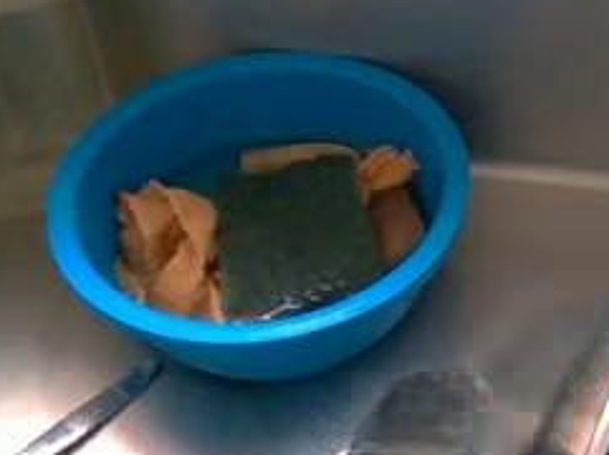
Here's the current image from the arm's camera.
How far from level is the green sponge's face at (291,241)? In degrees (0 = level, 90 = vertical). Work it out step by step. Normal (right, down, forward): [-0.16, -0.71, -0.68]
Up: [-0.12, -0.71, -0.69]
Result: 2 degrees
